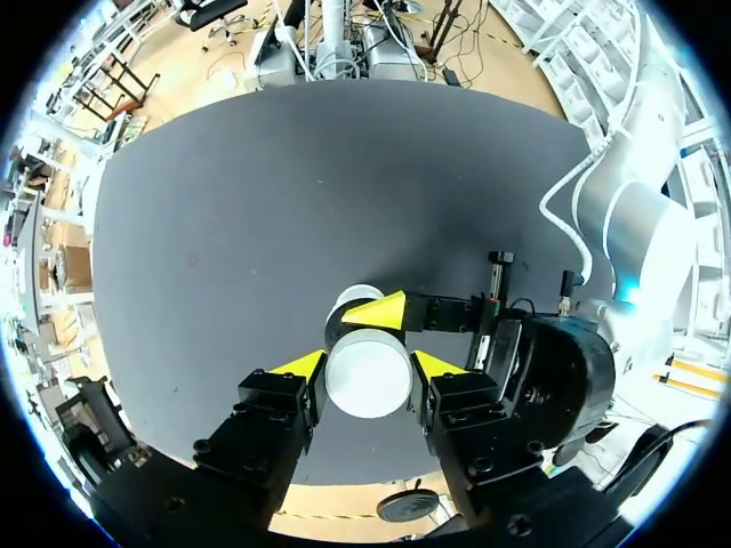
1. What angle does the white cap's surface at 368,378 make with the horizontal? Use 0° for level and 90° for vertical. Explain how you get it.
Normal (right, down, forward): [-0.03, -0.14, -0.99]
Up: [0.07, 0.00, -1.00]
Result: 10°
